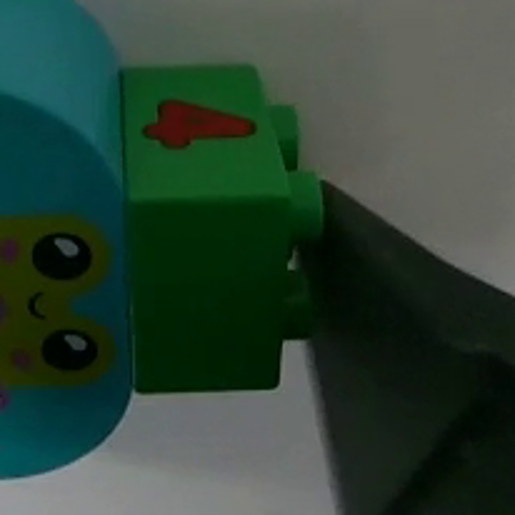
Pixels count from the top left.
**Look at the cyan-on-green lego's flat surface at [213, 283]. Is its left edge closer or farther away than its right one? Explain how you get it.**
Normal (right, down, forward): x=0.21, y=0.57, z=-0.79
Result: Closer.

